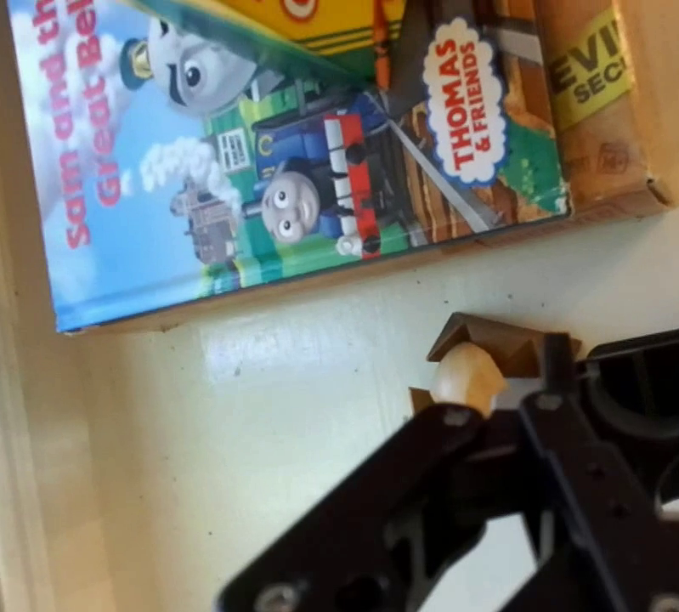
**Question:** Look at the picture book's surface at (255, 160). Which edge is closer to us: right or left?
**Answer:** the right edge

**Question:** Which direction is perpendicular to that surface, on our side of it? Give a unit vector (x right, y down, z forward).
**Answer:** [-0.59, 0.03, -0.80]

